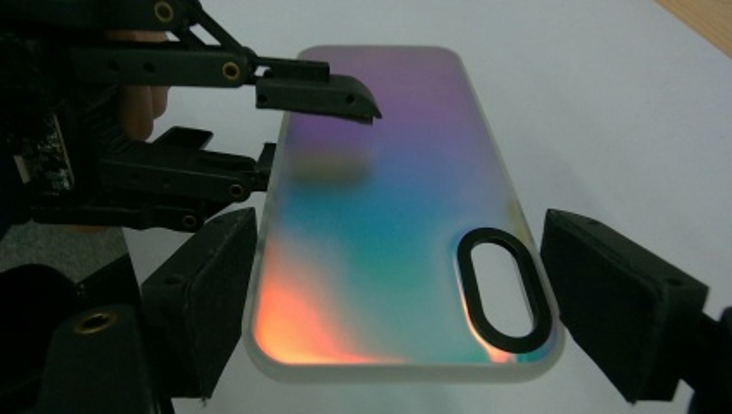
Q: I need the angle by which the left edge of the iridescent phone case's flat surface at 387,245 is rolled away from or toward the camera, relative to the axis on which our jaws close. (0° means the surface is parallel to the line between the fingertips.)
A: 0°
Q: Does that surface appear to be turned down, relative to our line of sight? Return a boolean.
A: false
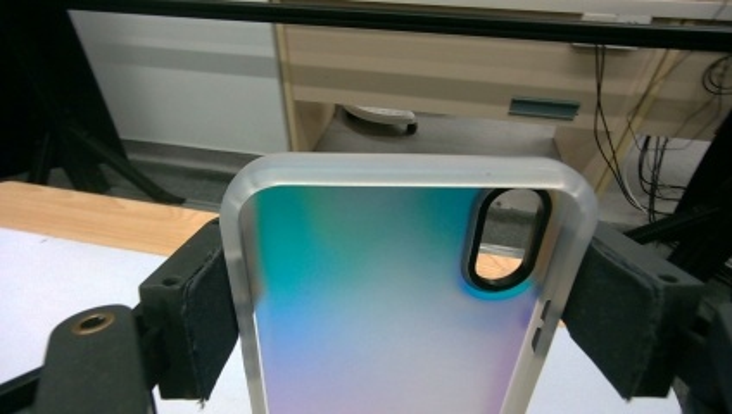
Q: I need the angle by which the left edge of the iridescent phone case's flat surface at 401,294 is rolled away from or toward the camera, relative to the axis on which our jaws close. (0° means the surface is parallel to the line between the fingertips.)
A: toward by 4°
